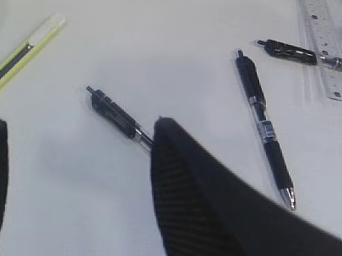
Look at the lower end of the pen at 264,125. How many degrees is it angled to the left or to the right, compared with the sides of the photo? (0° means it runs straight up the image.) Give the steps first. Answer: Ends: lower 292,210; upper 240,49
Result: To the right by 18°.
